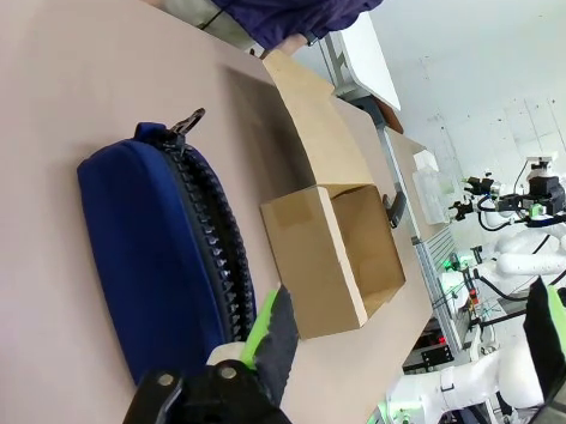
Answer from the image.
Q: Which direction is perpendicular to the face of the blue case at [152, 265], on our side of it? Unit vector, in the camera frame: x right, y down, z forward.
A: x=-0.24, y=0.05, z=-0.97
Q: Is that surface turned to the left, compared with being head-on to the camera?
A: yes
